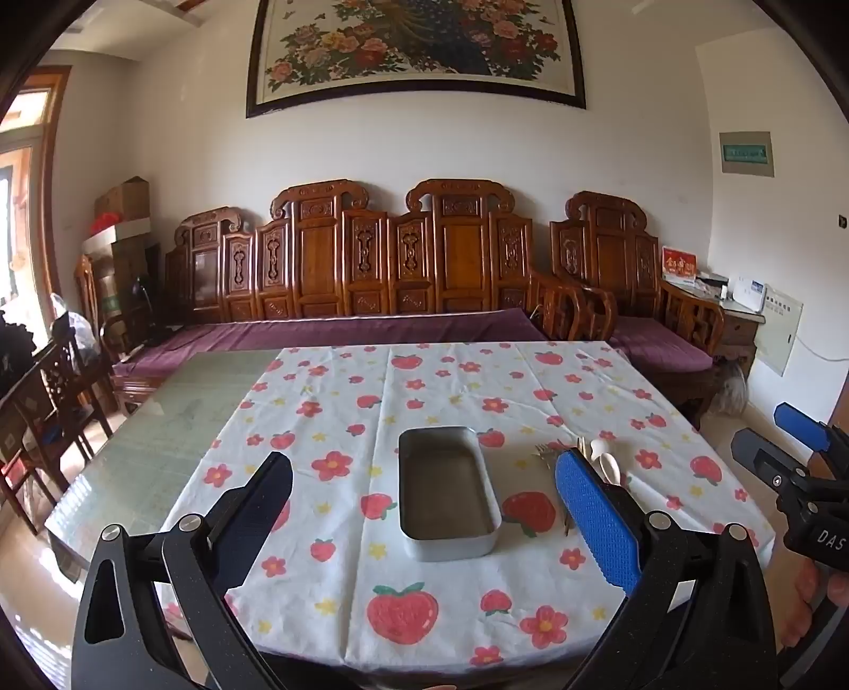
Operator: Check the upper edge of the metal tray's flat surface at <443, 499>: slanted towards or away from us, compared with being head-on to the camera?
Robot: away from us
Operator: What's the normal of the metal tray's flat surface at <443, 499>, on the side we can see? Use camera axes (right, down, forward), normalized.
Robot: [0.00, -0.91, -0.41]
